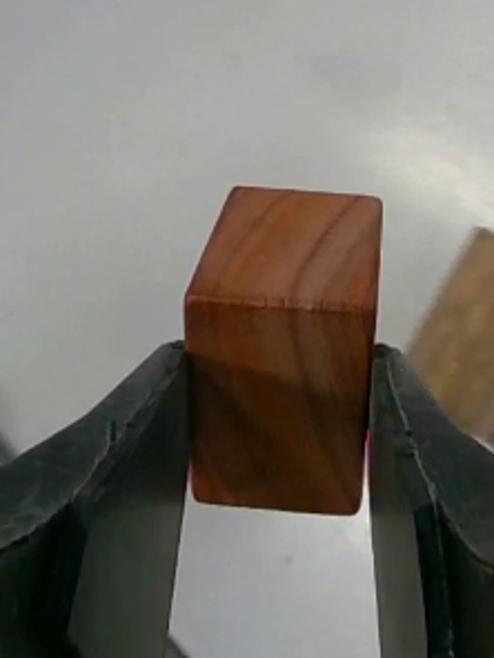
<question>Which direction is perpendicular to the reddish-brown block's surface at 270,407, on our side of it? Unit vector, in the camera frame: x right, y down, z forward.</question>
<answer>(-0.13, 0.49, -0.86)</answer>
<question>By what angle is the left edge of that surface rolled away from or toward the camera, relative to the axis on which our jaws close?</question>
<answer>away from the camera by 3 degrees</answer>
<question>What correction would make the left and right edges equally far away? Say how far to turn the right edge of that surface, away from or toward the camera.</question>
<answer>turn it away from the camera by 8 degrees</answer>
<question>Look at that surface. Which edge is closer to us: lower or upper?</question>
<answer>the upper edge</answer>
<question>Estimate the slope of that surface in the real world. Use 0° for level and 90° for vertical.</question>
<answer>42 degrees</answer>
